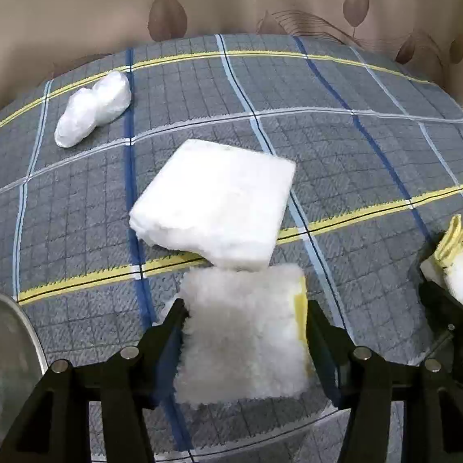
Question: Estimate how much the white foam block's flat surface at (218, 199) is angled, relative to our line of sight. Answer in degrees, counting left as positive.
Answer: -1

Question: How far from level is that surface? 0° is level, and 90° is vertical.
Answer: 2 degrees

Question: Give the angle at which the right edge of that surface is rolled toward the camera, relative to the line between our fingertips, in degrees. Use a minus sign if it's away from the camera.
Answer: -6

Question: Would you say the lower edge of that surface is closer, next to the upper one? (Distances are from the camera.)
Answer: yes

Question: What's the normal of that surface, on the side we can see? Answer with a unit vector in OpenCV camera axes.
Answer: (0.06, -0.44, -0.89)

